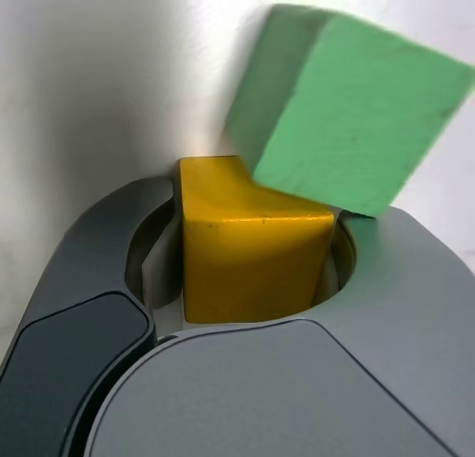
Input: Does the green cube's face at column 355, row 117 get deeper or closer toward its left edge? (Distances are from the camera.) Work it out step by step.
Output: Normal (right, down, forward): (0.15, 0.43, -0.89)
Result: Closer
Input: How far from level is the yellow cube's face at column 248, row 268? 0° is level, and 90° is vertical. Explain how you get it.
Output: Normal (right, down, forward): (0.12, 0.53, -0.84)
Up: (0.20, 0.55, -0.81)
Result: 5 degrees
